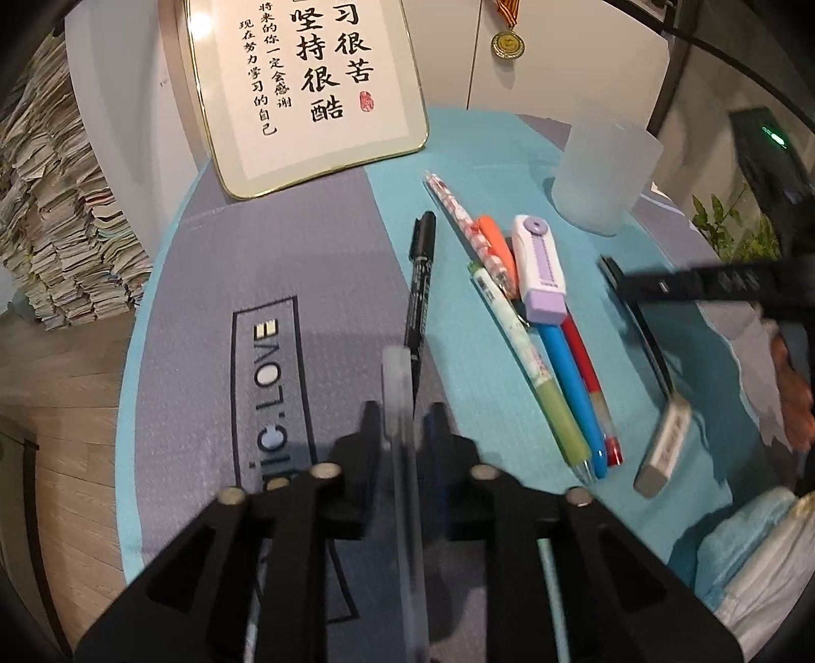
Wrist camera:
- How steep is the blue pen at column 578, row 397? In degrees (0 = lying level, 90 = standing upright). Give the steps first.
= Ends: upper column 543, row 321; lower column 606, row 476
Axis, lower to upper (right, down, forward): x=-0.19, y=-0.81, z=0.55
Up: x=0.05, y=-0.54, z=-0.84
Result: 2 deg
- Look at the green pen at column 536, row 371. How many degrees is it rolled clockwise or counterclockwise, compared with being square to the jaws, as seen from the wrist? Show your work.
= Ends: upper column 471, row 262; lower column 590, row 483
Axis, lower to upper (right, down, forward): x=-0.33, y=-0.81, z=0.49
Fingers: x=-0.01, y=-0.26, z=0.97
Result: 27 deg CCW
